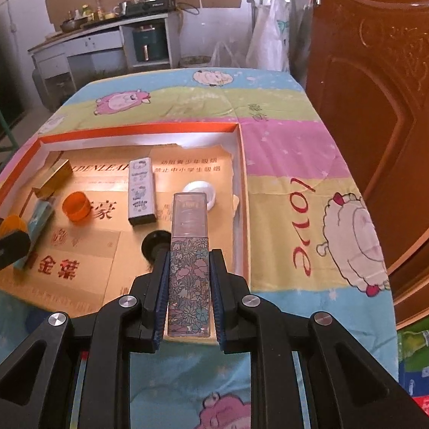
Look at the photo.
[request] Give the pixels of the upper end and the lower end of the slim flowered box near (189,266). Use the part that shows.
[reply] (189,191) and (189,340)
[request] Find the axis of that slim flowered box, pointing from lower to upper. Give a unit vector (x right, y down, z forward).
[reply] x=-0.05, y=-0.87, z=0.49
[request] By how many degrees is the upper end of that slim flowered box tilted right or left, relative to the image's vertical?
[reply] 0°
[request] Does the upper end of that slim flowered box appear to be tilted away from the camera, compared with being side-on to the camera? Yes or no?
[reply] yes
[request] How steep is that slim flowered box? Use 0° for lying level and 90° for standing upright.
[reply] 8°
